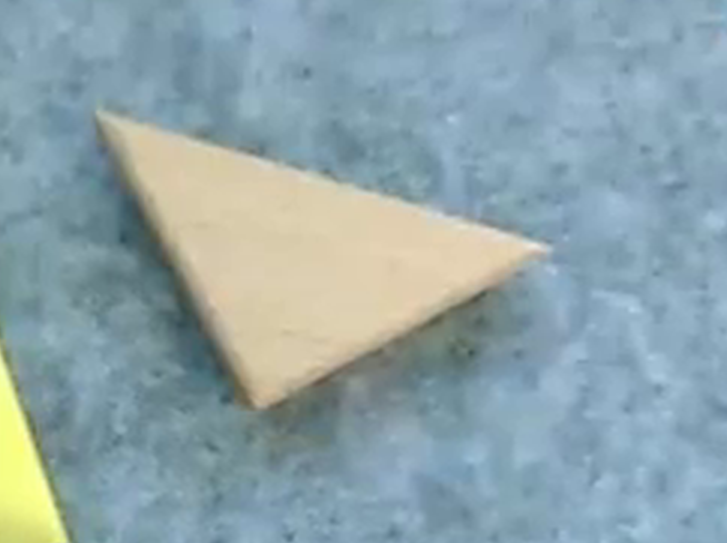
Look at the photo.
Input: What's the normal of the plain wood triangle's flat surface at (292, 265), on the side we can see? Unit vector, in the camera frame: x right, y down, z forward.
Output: x=0.17, y=-0.21, z=-0.96
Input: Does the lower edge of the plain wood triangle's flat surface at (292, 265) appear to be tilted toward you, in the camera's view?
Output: yes
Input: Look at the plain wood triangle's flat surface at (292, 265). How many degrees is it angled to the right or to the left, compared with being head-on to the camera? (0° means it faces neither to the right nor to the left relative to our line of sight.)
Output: right by 7 deg
